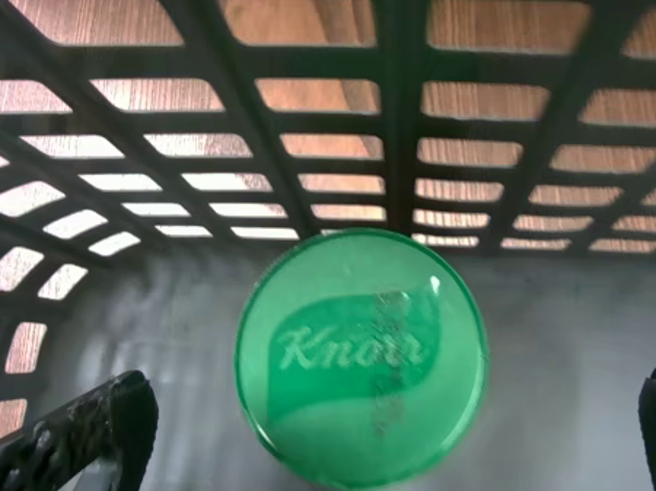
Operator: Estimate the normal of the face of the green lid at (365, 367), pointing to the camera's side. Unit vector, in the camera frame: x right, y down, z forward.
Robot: (-0.20, -0.23, -0.95)
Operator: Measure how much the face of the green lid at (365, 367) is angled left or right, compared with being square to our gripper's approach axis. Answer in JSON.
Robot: {"direction": "left", "degrees": 4}
